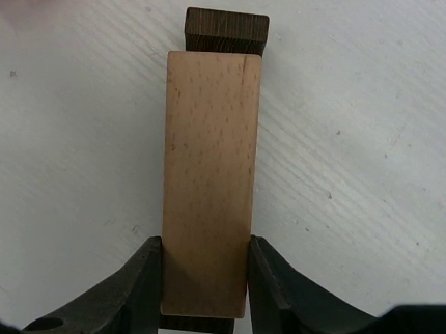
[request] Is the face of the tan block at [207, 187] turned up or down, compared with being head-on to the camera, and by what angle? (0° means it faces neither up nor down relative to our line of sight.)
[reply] Down by 7°
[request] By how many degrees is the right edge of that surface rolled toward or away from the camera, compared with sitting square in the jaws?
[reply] Away by 1°
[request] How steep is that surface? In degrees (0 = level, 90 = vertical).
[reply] 3°
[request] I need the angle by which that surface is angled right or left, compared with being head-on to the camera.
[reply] 0°
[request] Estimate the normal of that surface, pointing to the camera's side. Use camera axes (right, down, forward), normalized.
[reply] (0.04, 0.07, -1.00)
